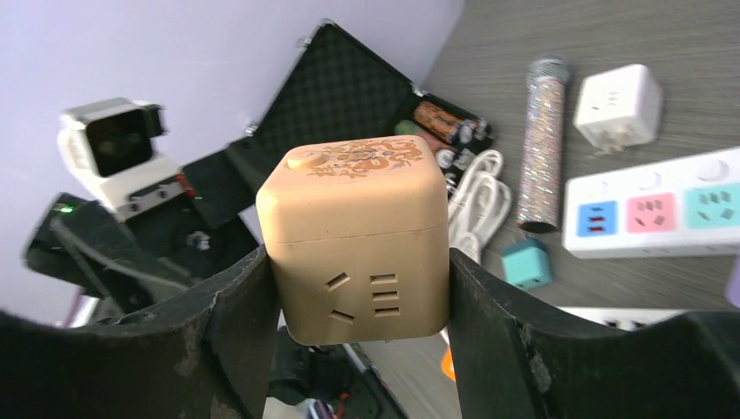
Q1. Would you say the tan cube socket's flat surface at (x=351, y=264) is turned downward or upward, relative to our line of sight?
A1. Down

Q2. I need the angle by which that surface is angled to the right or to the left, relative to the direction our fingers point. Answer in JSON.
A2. {"direction": "left", "degrees": 1}

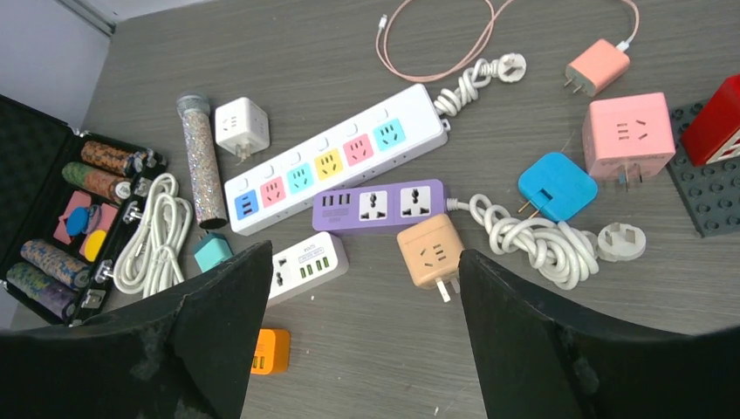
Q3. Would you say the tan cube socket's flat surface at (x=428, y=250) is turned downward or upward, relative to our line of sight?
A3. Up

